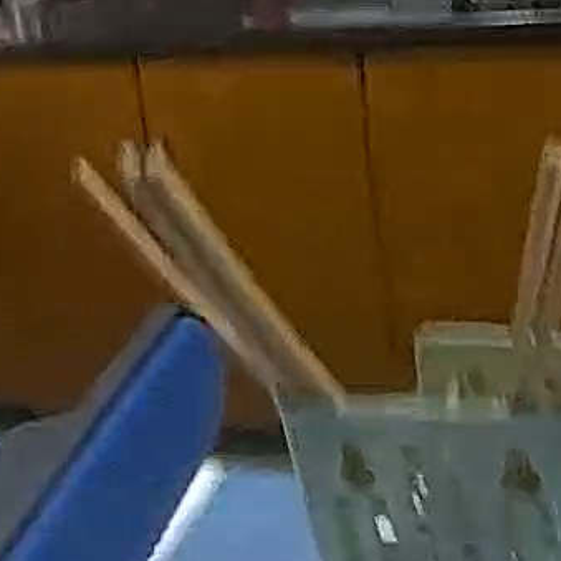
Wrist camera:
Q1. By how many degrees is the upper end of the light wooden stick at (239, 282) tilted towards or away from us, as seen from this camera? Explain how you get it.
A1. Ends: upper (144, 151); lower (340, 408)
Axis, lower to upper (right, down, forward): x=-0.49, y=-0.66, z=-0.57
Result: Towards by 34°.

